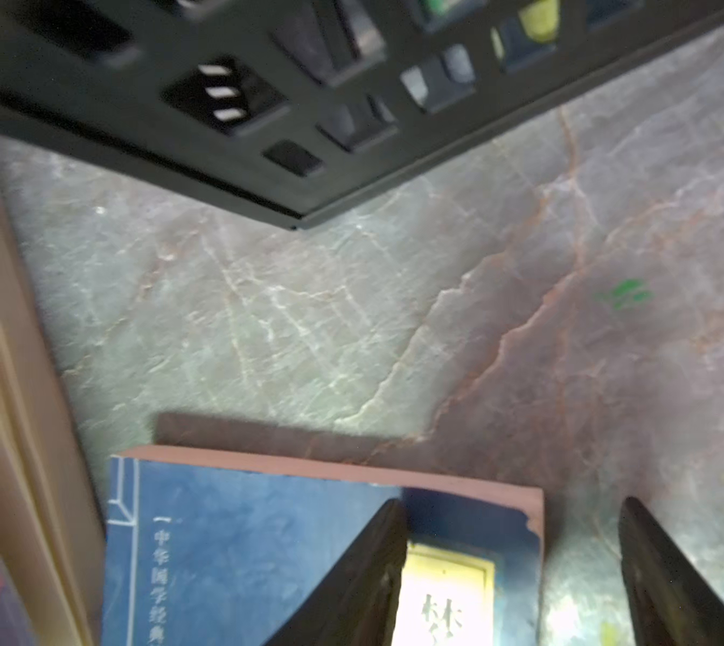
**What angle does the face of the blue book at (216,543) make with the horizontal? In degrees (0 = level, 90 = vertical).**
3°

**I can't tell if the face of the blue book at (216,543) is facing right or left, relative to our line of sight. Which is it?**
left

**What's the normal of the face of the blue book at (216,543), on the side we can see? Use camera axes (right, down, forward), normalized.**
[-0.44, 0.02, -0.90]

